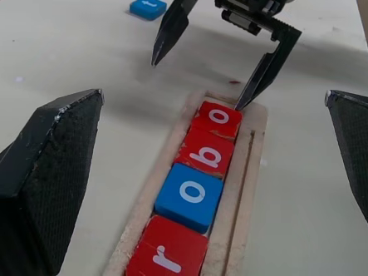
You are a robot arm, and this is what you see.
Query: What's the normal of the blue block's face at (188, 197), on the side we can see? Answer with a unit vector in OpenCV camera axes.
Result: (0.17, -0.67, -0.72)
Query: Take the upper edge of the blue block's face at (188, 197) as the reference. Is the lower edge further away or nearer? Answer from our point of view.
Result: Nearer
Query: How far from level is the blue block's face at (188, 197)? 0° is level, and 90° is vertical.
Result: 1 deg
